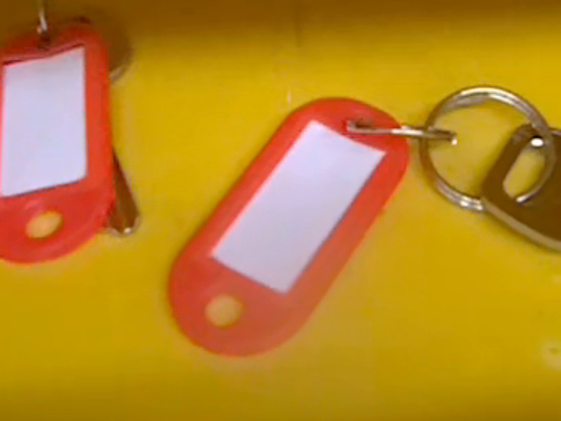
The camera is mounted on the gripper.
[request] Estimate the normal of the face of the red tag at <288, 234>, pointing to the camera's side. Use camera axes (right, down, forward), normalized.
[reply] (0.00, -0.61, -0.79)
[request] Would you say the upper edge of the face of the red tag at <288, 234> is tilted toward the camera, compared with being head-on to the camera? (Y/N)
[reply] N
